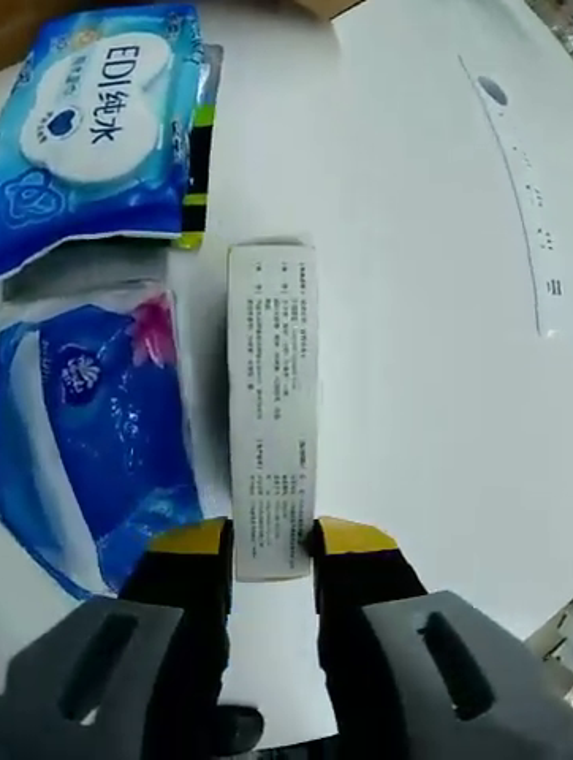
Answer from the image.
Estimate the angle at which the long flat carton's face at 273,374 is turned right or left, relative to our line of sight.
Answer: 3 deg right
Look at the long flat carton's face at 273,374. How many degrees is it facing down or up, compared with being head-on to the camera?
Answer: 5 deg down
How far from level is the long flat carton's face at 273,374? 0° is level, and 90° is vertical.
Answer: 7 deg
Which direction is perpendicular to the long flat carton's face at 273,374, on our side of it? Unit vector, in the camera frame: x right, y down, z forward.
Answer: (0.09, 0.11, -0.99)
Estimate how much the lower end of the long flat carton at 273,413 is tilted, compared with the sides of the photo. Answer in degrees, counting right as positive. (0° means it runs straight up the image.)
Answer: 0
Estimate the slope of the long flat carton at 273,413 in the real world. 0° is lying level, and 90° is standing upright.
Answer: 0 deg
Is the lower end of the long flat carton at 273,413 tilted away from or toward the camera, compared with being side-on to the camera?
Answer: away from the camera
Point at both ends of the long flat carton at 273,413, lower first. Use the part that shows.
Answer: 273,582 and 273,242
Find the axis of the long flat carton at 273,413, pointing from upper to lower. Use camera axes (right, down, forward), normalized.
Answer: (0.00, 1.00, 0.09)
